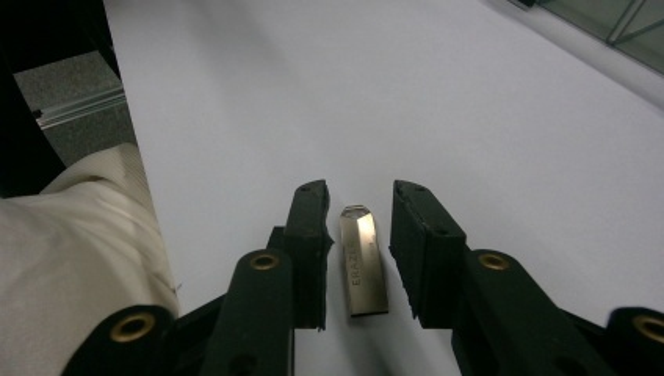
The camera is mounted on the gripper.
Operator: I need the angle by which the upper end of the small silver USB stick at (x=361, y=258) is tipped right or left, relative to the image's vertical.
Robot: 8° left
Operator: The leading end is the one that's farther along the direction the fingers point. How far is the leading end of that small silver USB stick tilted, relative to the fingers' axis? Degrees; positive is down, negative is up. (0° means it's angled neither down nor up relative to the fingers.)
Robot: -40
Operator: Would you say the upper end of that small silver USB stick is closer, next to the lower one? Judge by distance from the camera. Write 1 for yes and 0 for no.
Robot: 0
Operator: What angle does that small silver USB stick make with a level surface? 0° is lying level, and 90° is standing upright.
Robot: 2°
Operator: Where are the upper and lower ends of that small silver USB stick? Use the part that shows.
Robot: (x=354, y=205) and (x=369, y=314)
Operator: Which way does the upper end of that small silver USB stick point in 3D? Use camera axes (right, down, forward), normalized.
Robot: (-0.09, -0.85, 0.52)
